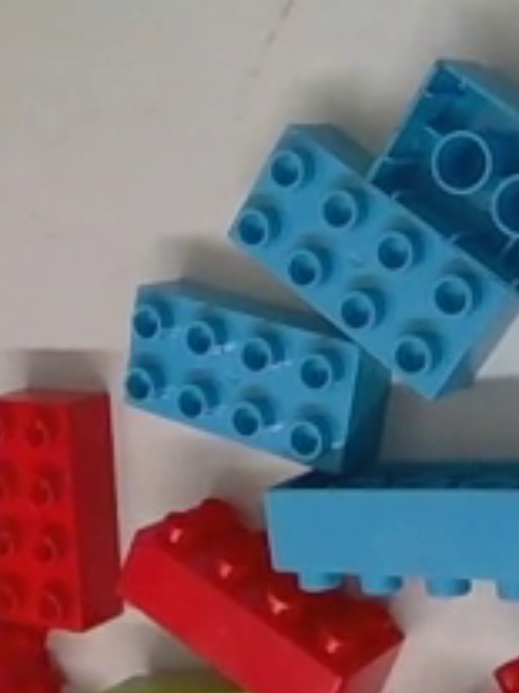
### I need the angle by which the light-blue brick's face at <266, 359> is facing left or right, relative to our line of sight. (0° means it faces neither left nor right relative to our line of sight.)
31 degrees left.

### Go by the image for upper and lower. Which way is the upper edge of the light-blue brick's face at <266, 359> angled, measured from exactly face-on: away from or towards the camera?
Towards.

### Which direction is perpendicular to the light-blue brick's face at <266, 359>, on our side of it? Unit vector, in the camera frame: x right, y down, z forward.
x=-0.52, y=0.13, z=-0.84

